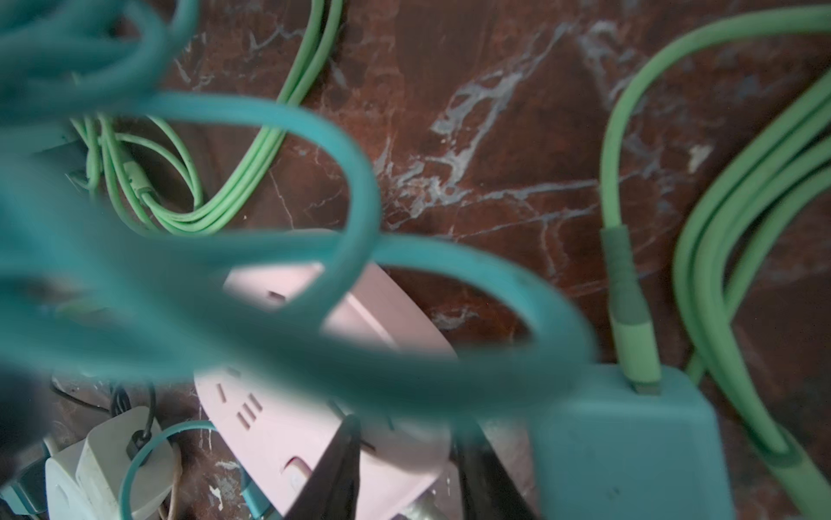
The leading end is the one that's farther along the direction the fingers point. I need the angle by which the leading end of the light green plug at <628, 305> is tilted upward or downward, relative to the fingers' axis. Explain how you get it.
Ends: upper <613, 226>; lower <645, 393>
Axis, lower to upper (right, down, forward): x=-0.09, y=-0.98, z=0.17
Fingers: x=-0.04, y=-0.45, z=0.89
Result: up by 54°
